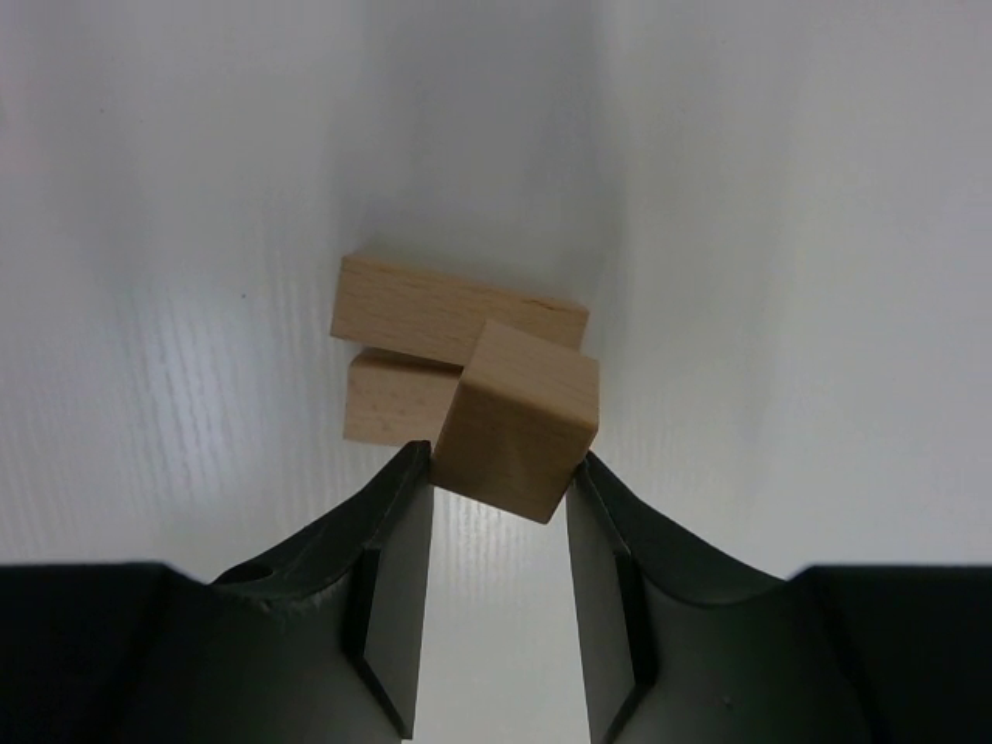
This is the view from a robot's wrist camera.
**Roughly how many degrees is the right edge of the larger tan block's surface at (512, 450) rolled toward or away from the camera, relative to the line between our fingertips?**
8° toward

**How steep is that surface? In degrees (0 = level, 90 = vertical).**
16°

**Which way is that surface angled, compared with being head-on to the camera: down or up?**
Down

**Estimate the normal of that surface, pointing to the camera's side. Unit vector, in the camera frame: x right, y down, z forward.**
[-0.15, 0.45, -0.88]

